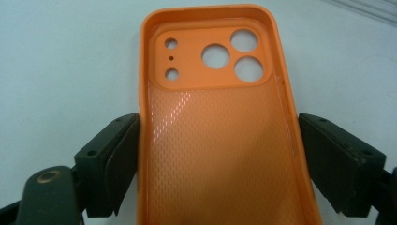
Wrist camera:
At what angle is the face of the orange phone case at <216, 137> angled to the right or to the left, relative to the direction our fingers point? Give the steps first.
Normal (right, down, forward): x=0.00, y=-0.32, z=-0.95
Fingers: x=0.00, y=-0.32, z=0.95
Result: 0 degrees

